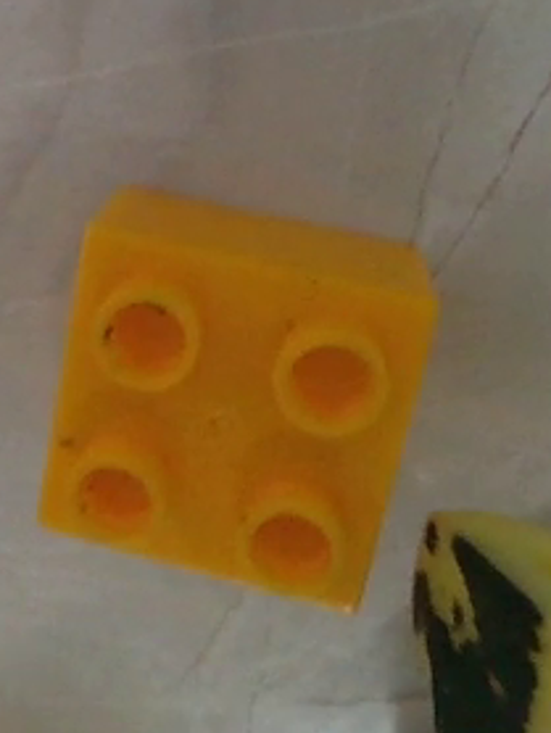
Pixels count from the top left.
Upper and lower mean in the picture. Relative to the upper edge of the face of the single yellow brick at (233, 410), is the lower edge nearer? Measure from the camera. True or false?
false
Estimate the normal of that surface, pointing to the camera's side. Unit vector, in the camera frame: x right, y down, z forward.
x=-0.06, y=0.36, z=-0.93
